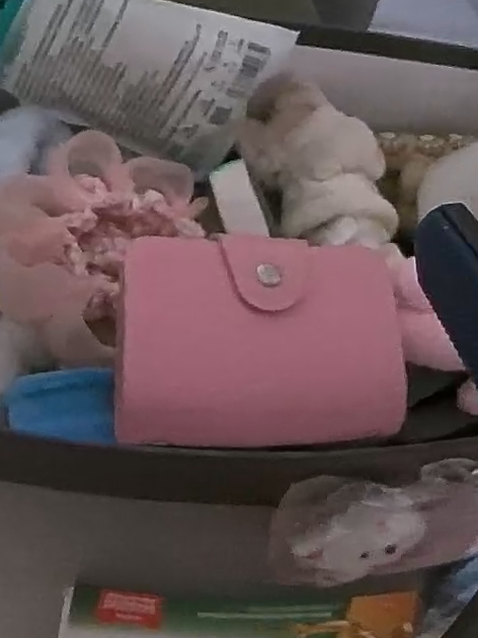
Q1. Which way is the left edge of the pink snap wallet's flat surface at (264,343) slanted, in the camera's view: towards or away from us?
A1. Towards us

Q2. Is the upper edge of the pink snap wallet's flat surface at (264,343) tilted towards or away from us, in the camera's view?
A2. Away from us

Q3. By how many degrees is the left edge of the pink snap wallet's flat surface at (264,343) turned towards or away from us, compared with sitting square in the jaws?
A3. 11 degrees towards us

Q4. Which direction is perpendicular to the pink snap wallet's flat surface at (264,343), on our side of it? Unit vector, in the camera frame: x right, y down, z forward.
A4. x=0.31, y=-0.28, z=-0.91

